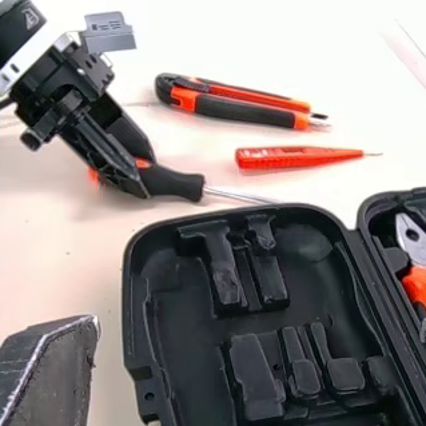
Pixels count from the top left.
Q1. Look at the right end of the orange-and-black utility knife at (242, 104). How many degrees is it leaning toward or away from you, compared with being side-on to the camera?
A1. 4° toward

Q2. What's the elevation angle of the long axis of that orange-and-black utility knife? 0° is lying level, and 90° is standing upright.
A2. 5°

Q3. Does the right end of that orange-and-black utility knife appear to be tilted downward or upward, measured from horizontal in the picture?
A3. down

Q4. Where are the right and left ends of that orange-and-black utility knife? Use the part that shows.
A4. (328, 122) and (154, 87)

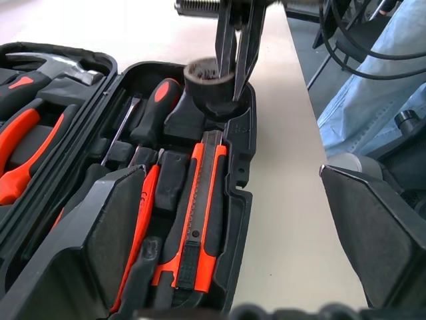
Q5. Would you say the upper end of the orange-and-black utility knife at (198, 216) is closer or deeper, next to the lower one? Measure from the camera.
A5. deeper

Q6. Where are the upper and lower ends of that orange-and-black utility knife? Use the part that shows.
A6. (216, 130) and (176, 313)

